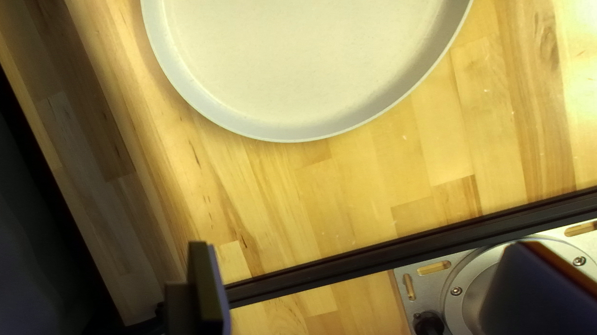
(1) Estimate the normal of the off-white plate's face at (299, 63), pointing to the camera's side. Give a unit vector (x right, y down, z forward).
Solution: [0.08, 0.23, -0.97]
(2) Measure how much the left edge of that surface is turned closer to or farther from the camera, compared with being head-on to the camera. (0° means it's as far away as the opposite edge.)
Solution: 4° closer.
